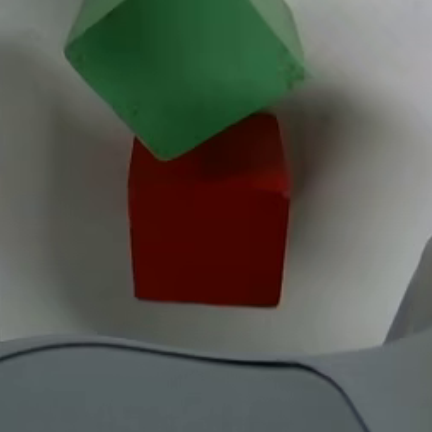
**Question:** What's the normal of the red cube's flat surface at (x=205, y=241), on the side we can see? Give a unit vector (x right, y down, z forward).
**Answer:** x=0.05, y=0.57, z=-0.82

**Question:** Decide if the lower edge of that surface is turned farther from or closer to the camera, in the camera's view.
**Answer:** Farther

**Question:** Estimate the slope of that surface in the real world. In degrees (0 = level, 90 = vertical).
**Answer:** 3°

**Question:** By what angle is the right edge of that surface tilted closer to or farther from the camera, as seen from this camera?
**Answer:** 2° farther

